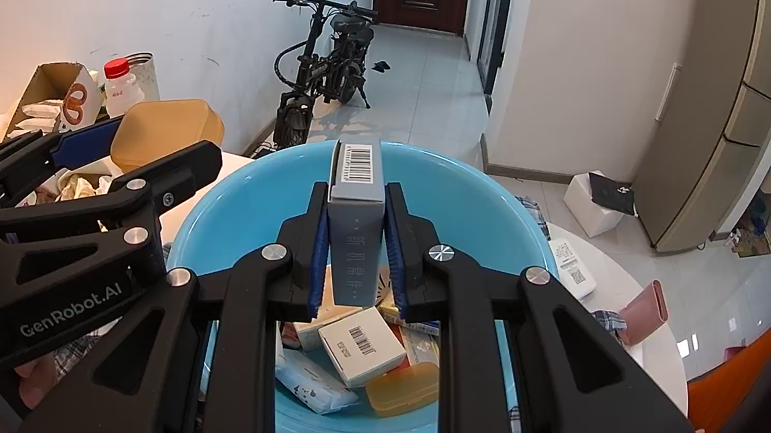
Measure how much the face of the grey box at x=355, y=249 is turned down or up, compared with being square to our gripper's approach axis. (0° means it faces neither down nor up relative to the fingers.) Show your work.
Normal (right, down, forward): [0.08, 0.69, -0.72]
Fingers: [-0.09, -0.56, 0.82]
Result: down by 9°
